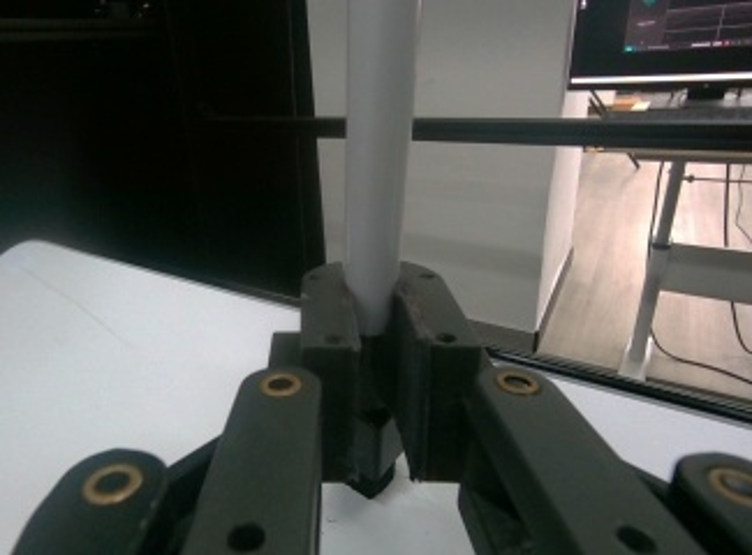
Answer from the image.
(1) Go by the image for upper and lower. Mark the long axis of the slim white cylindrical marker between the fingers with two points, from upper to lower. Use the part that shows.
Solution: <382, 0> and <370, 334>
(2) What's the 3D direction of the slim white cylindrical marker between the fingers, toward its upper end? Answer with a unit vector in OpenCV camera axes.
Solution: [0.03, -0.88, -0.47]
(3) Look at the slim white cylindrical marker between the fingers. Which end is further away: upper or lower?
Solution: Lower.
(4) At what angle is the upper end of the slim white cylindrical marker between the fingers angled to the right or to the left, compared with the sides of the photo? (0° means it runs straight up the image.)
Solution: 2 degrees right.
